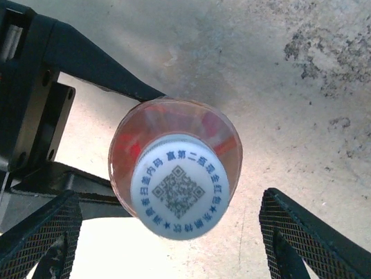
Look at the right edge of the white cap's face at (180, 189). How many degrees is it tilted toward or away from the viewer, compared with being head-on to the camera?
0°

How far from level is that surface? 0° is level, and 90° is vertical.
11°

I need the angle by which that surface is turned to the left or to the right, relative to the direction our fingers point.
left by 1°

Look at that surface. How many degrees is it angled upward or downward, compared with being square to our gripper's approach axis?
up by 22°

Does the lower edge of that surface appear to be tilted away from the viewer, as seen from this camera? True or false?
true

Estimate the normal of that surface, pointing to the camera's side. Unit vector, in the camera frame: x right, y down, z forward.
[0.03, 0.20, -0.98]

